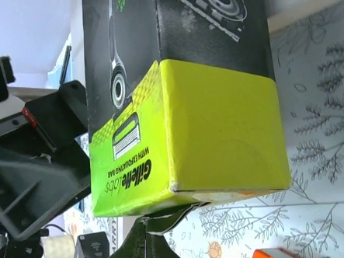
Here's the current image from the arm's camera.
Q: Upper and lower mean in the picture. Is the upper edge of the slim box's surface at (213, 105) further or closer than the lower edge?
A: Further.
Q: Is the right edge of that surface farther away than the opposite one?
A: Yes.
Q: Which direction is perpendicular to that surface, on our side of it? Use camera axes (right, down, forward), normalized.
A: x=0.37, y=-0.36, z=-0.85
